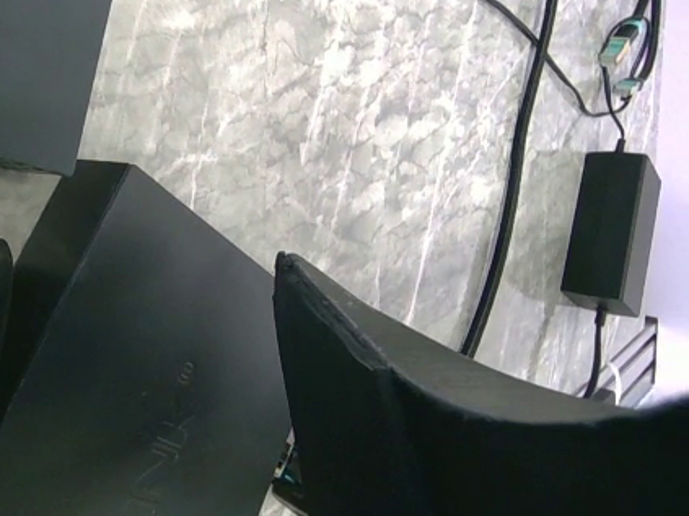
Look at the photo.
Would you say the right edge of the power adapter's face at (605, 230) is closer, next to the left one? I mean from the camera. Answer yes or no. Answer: Yes
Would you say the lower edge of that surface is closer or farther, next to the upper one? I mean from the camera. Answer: Closer
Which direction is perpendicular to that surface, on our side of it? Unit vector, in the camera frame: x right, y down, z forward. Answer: [-0.54, -0.23, -0.81]
